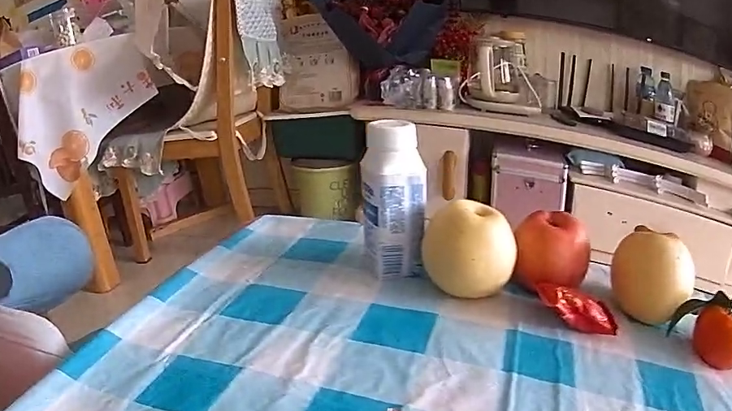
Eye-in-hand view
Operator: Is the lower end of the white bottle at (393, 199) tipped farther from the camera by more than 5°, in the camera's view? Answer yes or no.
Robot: Yes.
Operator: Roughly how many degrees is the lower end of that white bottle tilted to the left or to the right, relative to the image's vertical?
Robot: Right by 2°.
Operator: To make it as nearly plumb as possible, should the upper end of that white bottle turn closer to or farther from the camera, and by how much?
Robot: Turn it closer to the camera by 4°.
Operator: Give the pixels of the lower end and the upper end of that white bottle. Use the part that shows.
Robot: (394, 279) and (390, 119)
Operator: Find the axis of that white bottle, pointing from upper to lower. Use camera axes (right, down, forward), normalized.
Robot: [0.03, 0.97, 0.26]
